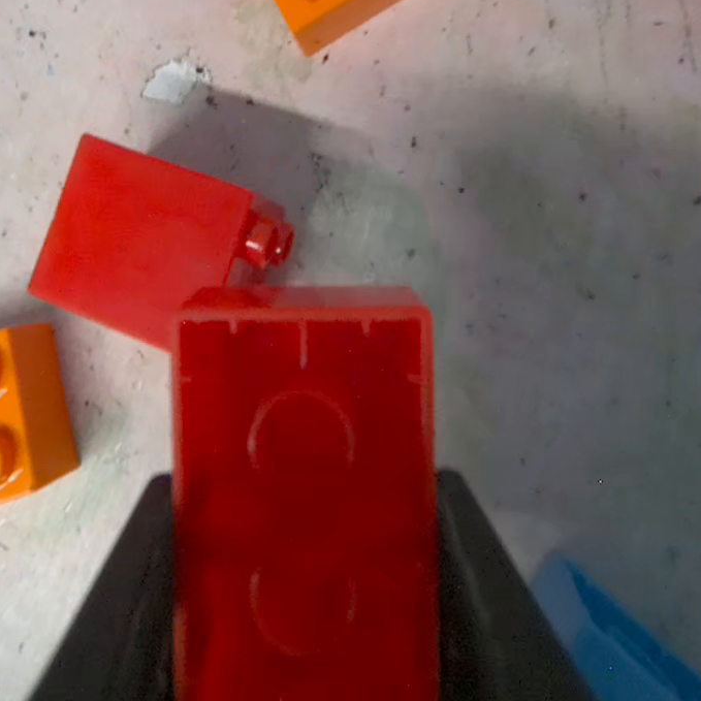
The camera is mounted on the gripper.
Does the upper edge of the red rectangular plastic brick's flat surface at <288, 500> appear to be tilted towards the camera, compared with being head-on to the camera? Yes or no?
Yes
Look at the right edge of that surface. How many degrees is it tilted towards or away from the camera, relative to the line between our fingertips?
6° towards
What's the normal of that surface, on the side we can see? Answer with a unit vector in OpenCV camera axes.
x=-0.02, y=0.26, z=-0.97
